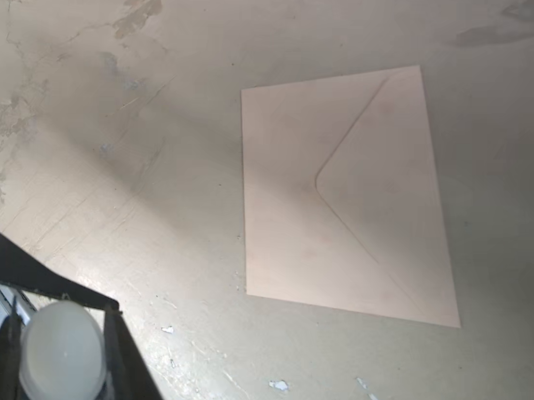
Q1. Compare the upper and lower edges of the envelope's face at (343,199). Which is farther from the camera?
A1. The upper edge

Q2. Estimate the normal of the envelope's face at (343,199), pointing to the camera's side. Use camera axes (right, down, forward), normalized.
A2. (-0.01, -0.13, -0.99)

